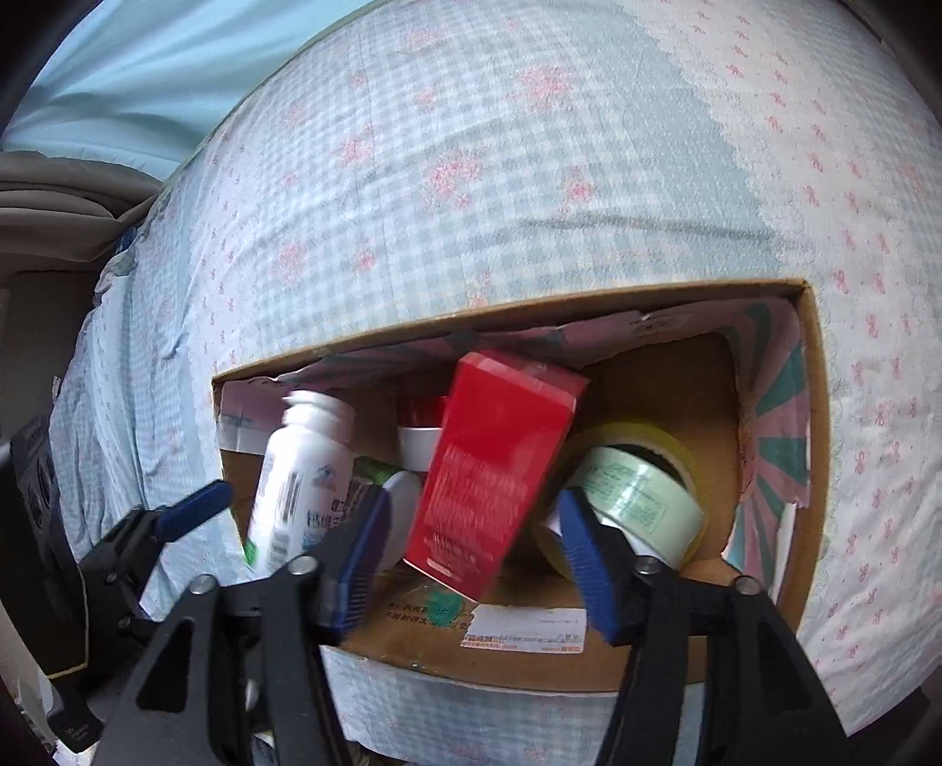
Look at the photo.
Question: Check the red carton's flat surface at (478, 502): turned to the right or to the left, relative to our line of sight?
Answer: to the left

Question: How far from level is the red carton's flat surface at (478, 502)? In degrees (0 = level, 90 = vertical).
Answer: 8 degrees

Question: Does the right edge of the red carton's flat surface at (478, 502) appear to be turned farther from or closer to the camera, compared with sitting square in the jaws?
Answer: closer to the camera

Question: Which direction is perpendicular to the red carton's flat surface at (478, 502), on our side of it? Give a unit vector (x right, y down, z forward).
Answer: x=-0.27, y=-0.06, z=-0.96

